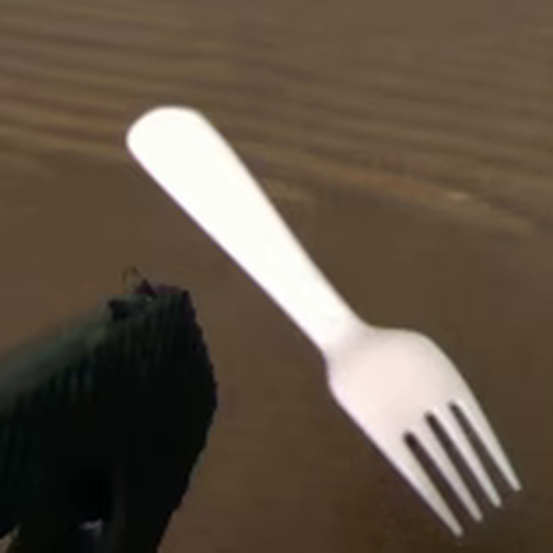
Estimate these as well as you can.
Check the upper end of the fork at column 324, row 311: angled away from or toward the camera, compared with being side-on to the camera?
Away.

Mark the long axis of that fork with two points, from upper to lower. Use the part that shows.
column 151, row 112 and column 499, row 509

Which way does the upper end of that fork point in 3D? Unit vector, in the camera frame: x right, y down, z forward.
[-0.50, -0.59, 0.63]

